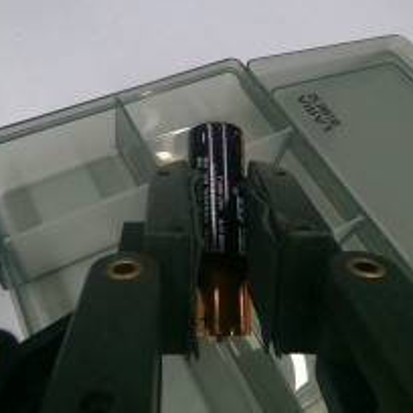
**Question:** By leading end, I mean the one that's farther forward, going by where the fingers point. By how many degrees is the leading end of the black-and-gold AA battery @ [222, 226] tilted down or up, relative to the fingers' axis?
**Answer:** Up by 54°.

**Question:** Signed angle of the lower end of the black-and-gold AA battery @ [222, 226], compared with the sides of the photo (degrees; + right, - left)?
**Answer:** 3

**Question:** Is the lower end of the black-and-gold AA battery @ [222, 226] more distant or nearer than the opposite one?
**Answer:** Nearer.

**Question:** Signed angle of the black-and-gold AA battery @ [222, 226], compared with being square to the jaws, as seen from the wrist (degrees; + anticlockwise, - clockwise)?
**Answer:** 1

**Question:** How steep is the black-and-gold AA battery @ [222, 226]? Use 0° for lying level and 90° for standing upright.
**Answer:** 15°.

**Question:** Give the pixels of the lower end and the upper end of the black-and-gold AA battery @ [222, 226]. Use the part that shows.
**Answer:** [227, 337] and [217, 122]

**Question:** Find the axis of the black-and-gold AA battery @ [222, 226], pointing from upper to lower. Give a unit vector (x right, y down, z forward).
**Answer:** (0.03, 0.97, -0.22)

